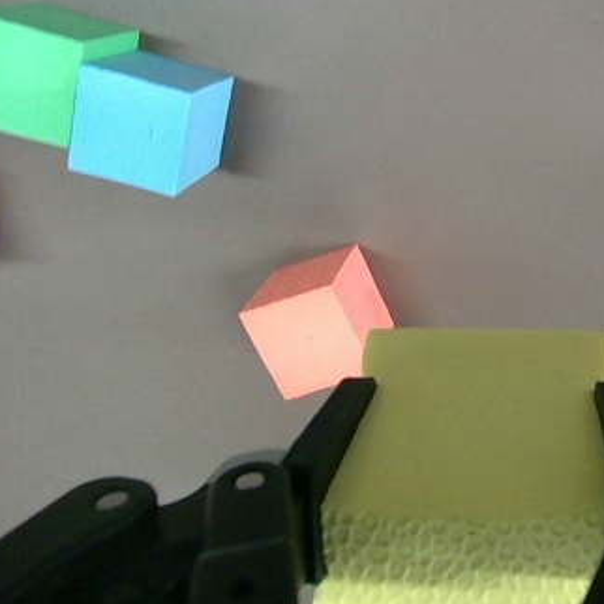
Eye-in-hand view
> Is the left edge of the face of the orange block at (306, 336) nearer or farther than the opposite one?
farther
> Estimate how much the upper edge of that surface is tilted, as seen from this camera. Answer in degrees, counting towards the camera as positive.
30
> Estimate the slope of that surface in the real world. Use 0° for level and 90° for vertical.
1°
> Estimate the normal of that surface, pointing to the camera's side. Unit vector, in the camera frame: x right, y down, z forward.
[-0.28, 0.45, -0.85]
